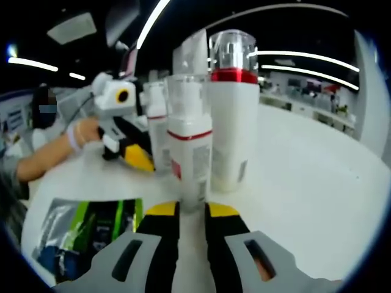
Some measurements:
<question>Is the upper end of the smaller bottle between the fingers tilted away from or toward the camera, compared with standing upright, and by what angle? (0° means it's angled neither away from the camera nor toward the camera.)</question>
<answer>away from the camera by 8 degrees</answer>
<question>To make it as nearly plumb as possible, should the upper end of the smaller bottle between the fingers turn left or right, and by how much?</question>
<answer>turn it right by 2 degrees</answer>
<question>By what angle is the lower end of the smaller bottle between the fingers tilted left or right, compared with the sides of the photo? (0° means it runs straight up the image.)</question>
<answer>right by 4 degrees</answer>
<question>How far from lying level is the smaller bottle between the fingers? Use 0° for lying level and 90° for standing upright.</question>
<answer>82 degrees</answer>
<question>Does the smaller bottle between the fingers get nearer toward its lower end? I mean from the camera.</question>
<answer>no</answer>
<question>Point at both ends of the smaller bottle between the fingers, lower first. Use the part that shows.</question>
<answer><196, 211> and <185, 74></answer>
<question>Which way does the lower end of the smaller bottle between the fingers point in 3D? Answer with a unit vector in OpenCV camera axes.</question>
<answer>(0.06, 0.94, 0.32)</answer>
